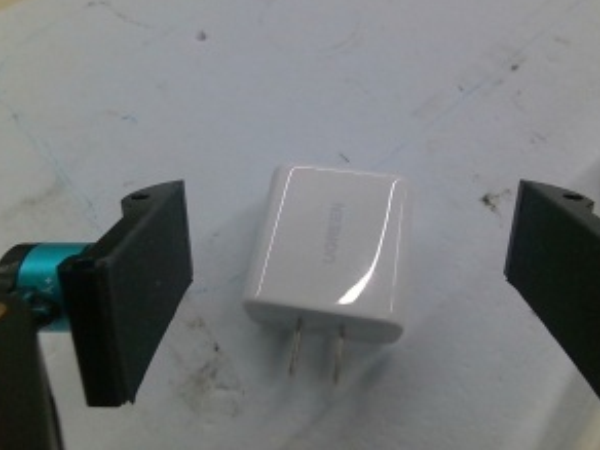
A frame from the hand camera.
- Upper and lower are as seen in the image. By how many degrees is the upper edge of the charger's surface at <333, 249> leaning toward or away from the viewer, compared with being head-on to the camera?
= away from the viewer by 24°
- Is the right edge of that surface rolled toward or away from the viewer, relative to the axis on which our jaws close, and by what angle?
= toward the viewer by 2°
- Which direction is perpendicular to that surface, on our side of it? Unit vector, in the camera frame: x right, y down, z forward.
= (-0.05, -0.46, -0.89)
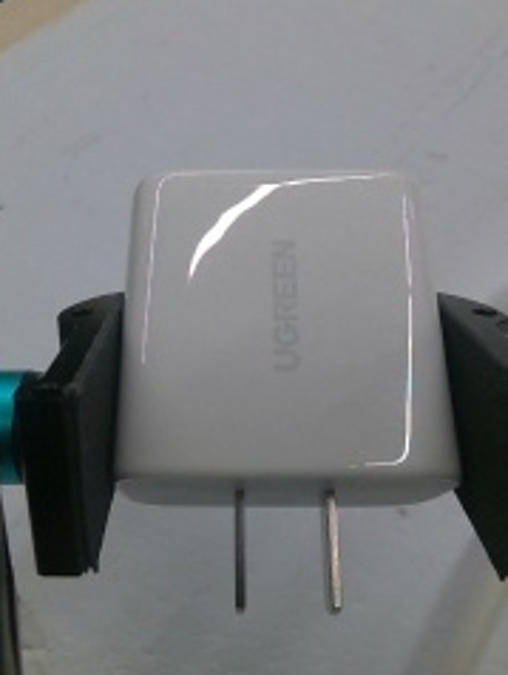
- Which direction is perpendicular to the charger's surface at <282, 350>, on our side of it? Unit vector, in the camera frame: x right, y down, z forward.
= (0.01, -0.39, -0.92)
